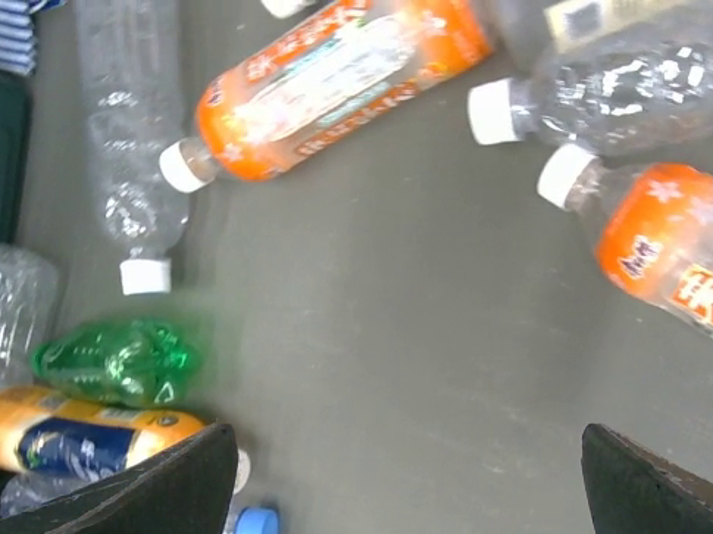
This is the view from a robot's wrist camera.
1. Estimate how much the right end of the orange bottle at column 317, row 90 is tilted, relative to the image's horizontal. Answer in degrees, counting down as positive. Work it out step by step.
Ends: right column 479, row 11; left column 159, row 168
Result: -26
